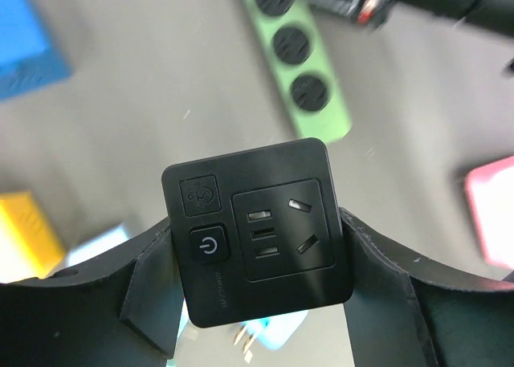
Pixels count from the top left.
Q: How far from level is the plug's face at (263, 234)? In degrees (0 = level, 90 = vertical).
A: 18°
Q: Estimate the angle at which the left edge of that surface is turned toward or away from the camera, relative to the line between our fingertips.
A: Toward the camera by 2°
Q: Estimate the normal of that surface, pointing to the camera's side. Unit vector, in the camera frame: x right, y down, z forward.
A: (0.00, -0.03, -1.00)
